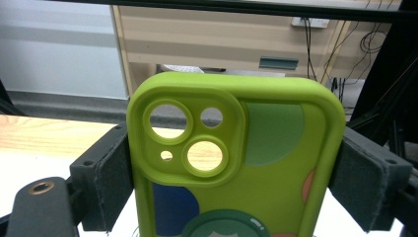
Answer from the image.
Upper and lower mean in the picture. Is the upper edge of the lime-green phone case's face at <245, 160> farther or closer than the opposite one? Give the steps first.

Normal (right, down, forward): (-0.05, 0.34, -0.94)
Result: Closer

